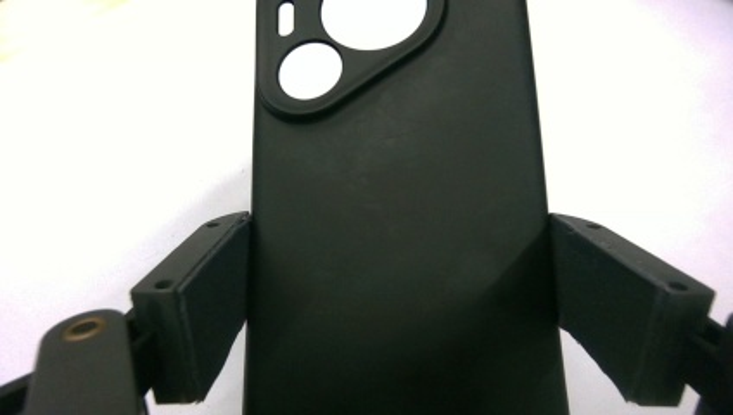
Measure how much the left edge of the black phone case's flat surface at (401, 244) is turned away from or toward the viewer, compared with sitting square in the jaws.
6° away from the viewer

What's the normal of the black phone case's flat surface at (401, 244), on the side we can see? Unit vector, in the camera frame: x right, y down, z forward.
[-0.10, -0.16, -0.98]

